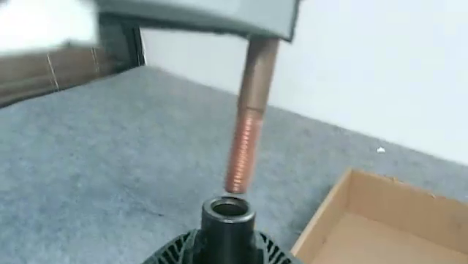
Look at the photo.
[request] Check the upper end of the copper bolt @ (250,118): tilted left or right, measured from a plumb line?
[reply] Right.
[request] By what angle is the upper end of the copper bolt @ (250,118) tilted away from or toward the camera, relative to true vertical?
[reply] Away by 27 degrees.
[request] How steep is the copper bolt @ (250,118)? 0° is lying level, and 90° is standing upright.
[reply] 61 degrees.
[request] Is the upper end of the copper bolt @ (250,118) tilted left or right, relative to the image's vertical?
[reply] Right.
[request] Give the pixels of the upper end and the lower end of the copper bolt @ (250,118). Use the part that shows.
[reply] (265,37) and (235,193)
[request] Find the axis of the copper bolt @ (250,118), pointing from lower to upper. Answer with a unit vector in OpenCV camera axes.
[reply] (0.19, -0.98, -0.01)
